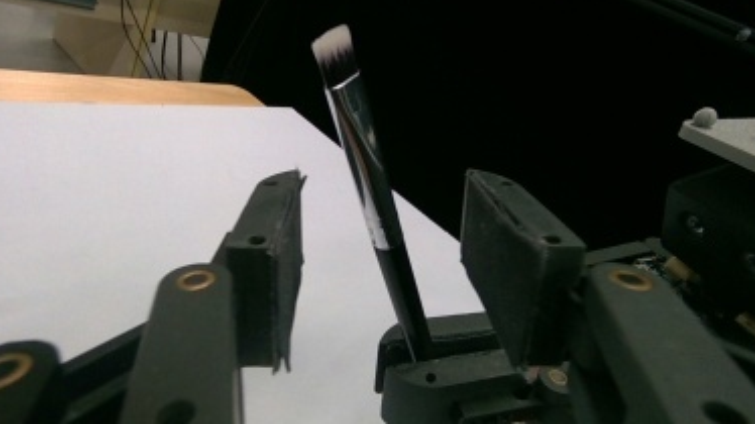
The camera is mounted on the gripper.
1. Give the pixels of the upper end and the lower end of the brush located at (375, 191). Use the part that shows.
(327, 29) and (423, 360)
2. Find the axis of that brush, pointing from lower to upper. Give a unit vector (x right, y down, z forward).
[-0.23, -0.77, -0.59]
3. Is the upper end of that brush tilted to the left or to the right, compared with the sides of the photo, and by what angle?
left by 16 deg
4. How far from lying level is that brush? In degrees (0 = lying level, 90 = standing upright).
49 deg
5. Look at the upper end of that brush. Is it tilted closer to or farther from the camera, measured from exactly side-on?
closer
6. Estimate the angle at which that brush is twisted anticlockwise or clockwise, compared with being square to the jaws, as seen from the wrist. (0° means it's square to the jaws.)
anticlockwise by 16 deg
